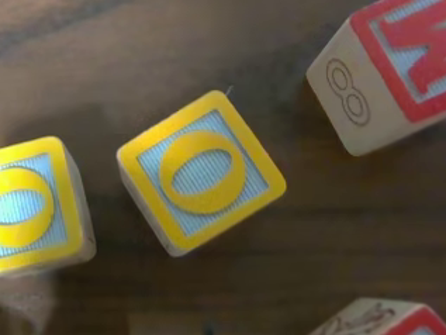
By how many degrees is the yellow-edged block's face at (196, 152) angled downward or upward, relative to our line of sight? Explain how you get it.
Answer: Normal (right, down, forward): (0.16, -0.26, -0.95)
Result: 17° upward
